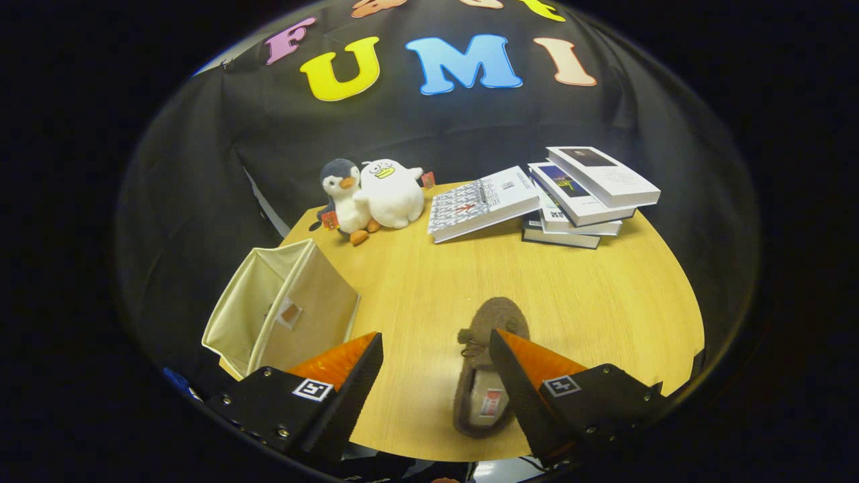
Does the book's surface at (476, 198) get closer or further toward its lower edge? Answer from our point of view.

Closer.

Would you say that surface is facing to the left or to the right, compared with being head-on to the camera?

To the left.

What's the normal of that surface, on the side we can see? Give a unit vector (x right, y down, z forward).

x=-0.50, y=-0.66, z=-0.56

